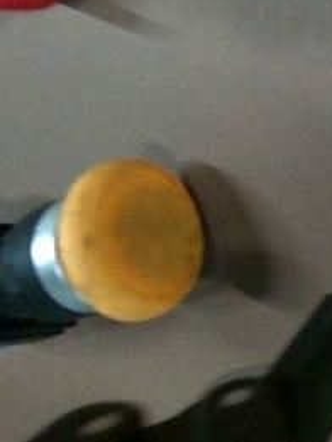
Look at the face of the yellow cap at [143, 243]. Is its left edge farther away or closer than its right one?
Closer
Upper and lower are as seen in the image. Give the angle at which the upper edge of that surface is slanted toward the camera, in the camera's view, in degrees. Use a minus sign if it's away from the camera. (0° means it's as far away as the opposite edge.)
-13
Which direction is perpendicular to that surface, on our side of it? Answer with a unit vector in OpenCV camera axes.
x=0.69, y=-0.19, z=-0.70
